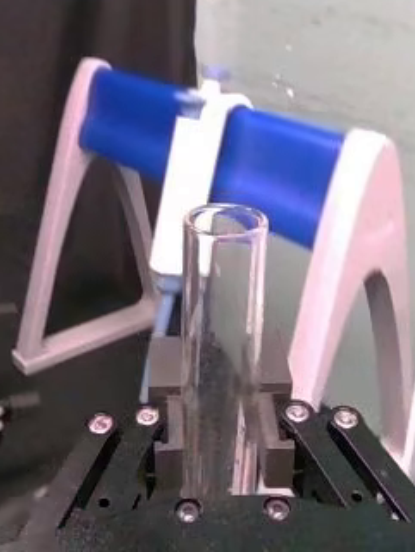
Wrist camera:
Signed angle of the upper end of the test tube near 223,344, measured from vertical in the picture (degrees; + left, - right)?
-2

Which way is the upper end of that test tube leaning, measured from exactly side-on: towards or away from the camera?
towards

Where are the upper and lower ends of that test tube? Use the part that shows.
228,205 and 218,500

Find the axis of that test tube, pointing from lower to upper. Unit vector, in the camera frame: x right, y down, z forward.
x=0.03, y=-0.92, z=-0.39

